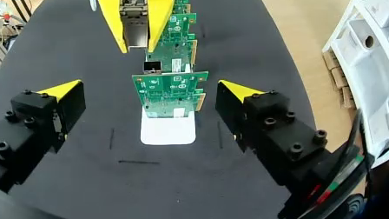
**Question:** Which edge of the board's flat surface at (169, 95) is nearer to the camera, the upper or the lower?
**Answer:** upper

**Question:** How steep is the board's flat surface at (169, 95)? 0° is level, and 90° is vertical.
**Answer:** 90°

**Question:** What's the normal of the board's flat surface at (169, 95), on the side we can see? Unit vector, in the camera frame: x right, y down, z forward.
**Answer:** x=0.10, y=0.94, z=-0.33

